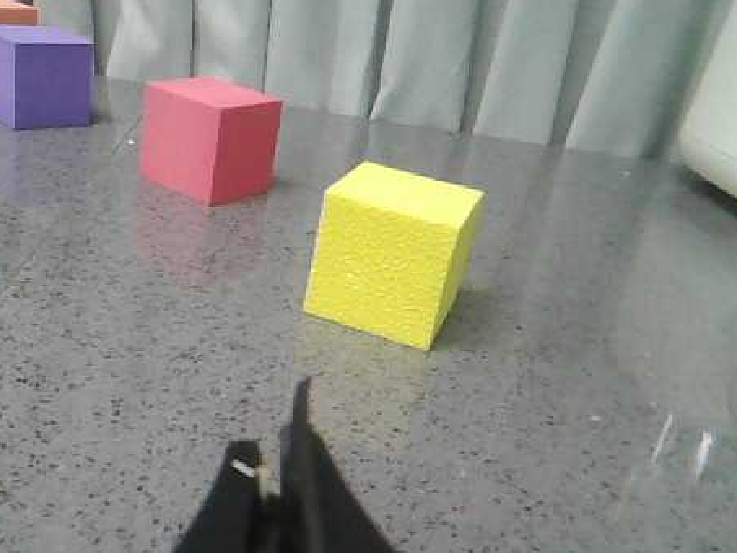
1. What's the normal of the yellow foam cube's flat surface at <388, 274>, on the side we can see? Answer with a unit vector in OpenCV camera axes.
x=-0.28, y=0.32, z=-0.90
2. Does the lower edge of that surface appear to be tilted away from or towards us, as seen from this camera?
away
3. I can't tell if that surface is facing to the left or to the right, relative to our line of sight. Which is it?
left
